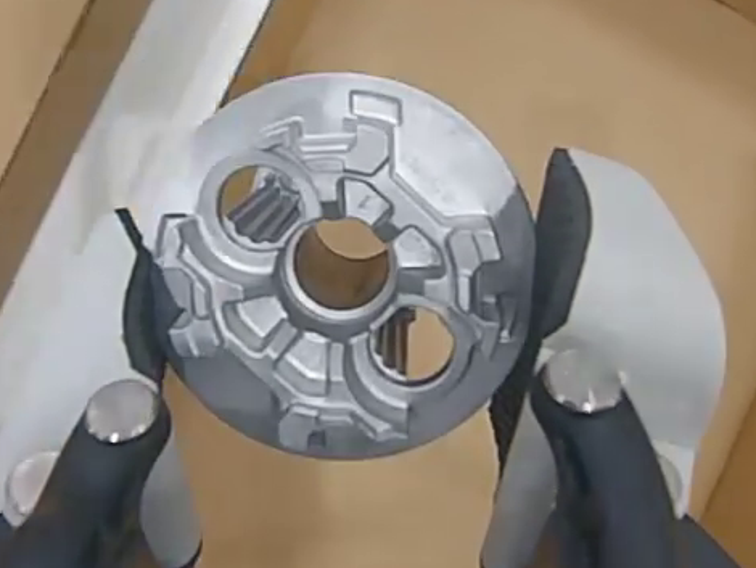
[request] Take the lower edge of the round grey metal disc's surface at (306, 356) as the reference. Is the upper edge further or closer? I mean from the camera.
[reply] closer
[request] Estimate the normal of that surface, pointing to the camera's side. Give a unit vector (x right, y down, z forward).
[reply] x=-0.03, y=0.22, z=-0.97
